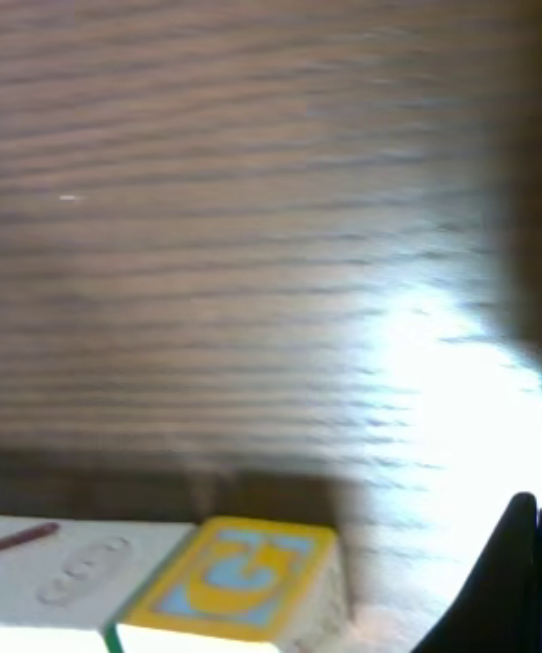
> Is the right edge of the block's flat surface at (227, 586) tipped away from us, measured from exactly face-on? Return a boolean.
False
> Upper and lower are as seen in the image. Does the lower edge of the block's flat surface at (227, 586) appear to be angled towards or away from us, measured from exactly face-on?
Towards
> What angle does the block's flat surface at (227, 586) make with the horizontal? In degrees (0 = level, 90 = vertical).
88°
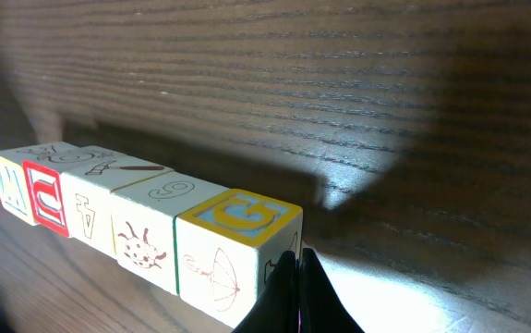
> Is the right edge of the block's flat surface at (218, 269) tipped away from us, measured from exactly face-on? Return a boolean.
False
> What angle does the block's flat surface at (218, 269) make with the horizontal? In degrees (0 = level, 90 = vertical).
2°
